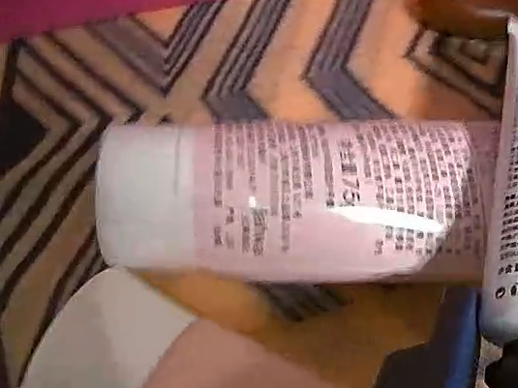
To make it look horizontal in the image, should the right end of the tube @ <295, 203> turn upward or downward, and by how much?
Turn it 1° upward
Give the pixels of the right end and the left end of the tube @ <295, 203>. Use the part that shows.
<499, 203> and <95, 197>
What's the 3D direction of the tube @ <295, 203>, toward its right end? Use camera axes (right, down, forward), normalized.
x=1.00, y=0.01, z=0.06
